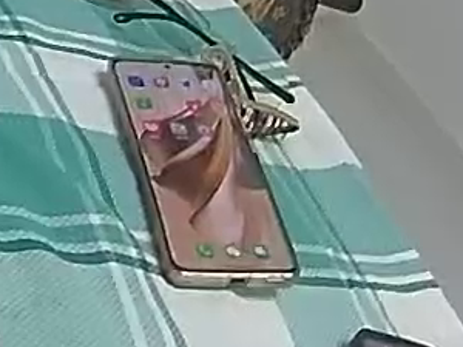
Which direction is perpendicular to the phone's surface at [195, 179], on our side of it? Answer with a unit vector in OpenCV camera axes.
(0.35, -0.73, -0.59)
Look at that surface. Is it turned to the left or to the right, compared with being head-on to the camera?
Right.
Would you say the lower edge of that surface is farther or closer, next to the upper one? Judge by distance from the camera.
Closer.
